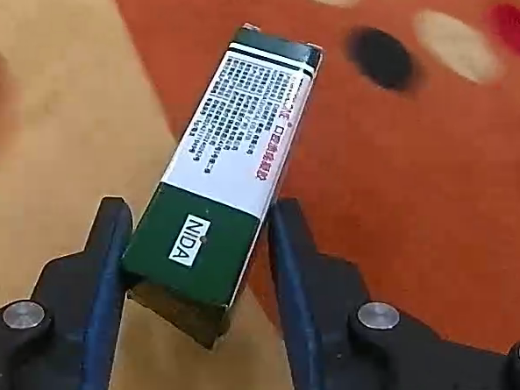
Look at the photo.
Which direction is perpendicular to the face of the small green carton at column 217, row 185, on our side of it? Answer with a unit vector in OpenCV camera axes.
(0.16, -0.48, -0.86)
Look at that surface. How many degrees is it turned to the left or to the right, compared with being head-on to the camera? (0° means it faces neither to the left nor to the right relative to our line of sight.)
to the right by 6°
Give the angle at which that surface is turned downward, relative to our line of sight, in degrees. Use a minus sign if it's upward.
-30
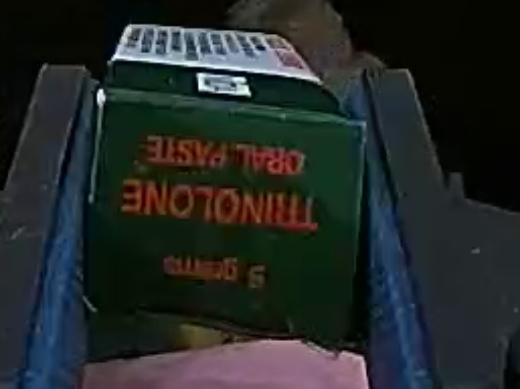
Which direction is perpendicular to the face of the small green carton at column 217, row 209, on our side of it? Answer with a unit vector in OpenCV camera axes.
(-0.15, 0.18, -0.97)
